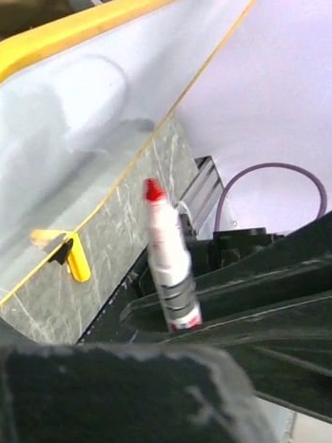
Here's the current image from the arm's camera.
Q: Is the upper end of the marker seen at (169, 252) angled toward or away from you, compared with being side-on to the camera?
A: Toward me.
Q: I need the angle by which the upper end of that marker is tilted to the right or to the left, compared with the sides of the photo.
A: To the left by 11°.
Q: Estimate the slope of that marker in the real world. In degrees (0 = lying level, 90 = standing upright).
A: 18°.
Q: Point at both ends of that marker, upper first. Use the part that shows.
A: (155, 177) and (184, 330)
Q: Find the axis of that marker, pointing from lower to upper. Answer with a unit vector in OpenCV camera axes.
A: [-0.10, -0.62, -0.78]
